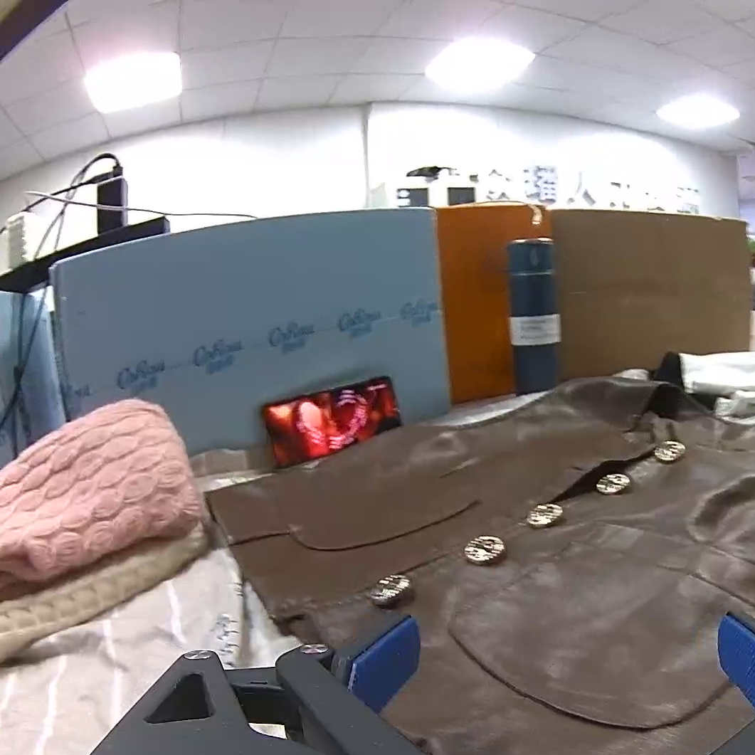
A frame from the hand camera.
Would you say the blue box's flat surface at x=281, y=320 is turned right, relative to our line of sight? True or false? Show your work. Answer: Normal (right, down, forward): x=0.47, y=0.03, z=-0.88
Result: true
